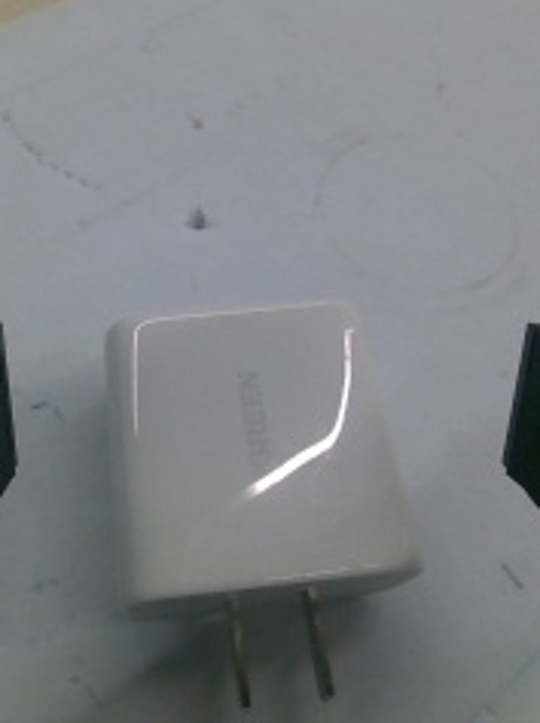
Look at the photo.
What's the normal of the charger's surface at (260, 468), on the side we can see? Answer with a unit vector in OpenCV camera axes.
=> (0.10, -0.46, -0.88)
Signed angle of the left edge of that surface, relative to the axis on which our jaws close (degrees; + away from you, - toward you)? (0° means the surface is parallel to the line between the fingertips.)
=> 0
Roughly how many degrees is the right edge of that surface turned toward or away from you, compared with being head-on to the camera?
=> Away from me by 5 degrees
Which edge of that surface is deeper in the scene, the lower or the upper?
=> The upper edge
